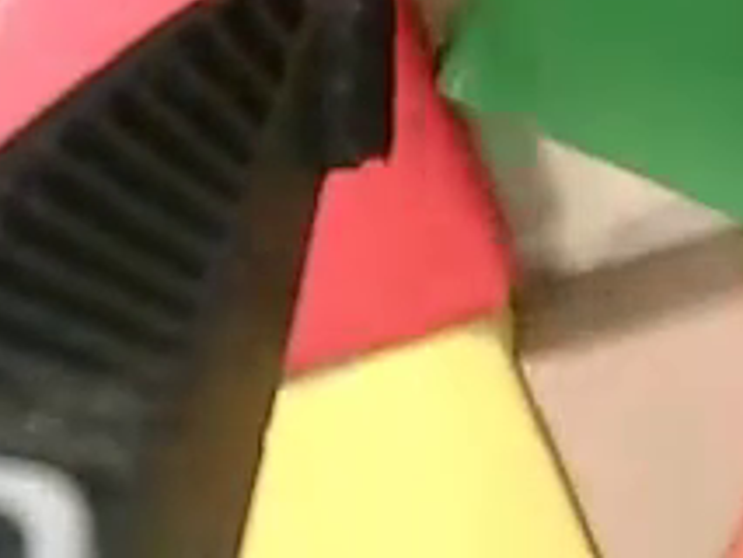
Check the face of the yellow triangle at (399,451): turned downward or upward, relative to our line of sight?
Down.
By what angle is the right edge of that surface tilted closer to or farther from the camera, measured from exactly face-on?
Closer by 6 degrees.
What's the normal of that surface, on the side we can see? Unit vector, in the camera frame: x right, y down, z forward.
x=-0.10, y=0.52, z=-0.85
